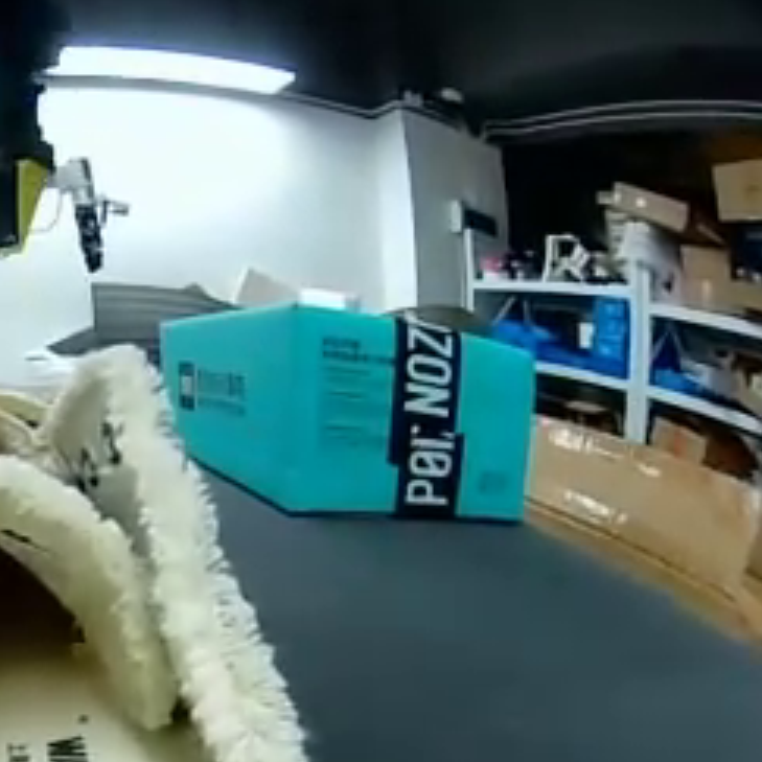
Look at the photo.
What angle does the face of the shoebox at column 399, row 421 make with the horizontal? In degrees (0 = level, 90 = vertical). 89 degrees
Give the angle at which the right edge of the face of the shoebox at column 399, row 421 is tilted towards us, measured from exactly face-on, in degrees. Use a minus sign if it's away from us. -35
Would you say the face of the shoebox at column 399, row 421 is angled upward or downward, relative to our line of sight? Downward
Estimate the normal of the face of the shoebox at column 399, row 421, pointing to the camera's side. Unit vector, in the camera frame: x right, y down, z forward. (0.55, 0.08, -0.83)
